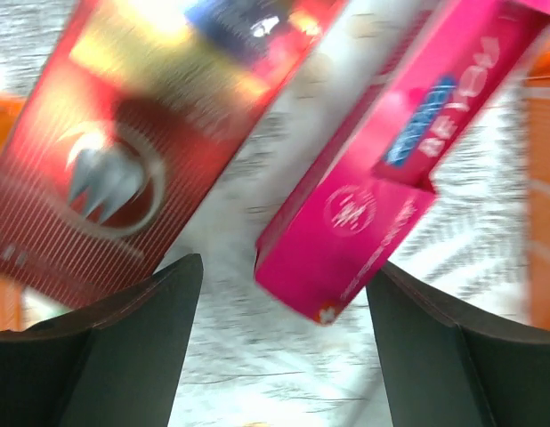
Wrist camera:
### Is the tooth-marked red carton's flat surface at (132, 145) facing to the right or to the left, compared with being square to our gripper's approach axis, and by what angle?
6 degrees right

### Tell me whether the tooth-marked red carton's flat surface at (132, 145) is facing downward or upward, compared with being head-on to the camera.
down

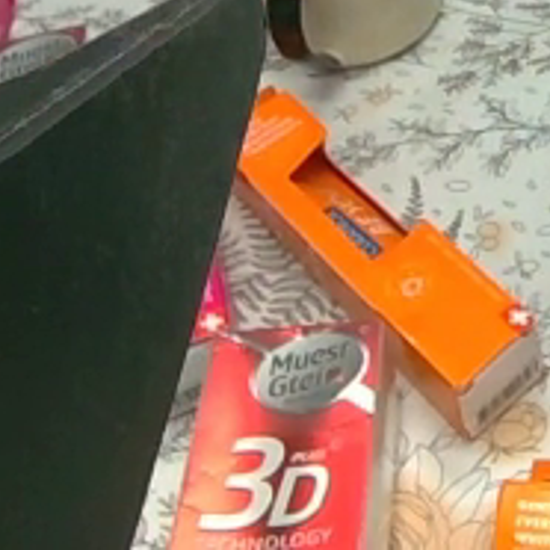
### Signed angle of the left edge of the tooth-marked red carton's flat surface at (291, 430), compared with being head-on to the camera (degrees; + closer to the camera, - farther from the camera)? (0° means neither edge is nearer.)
-14

